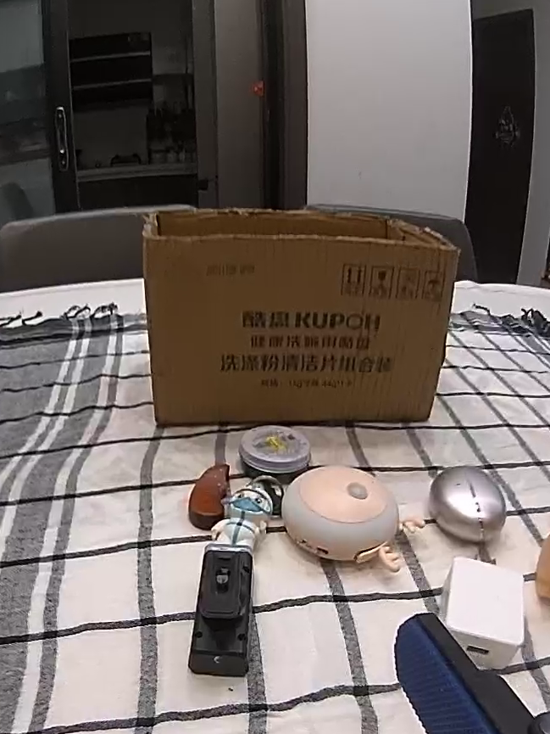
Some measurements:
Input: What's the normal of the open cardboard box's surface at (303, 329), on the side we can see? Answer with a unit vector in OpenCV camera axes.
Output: (0.14, 0.44, -0.89)
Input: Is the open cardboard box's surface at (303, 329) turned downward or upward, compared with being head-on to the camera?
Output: downward
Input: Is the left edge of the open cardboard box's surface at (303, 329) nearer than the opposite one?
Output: yes
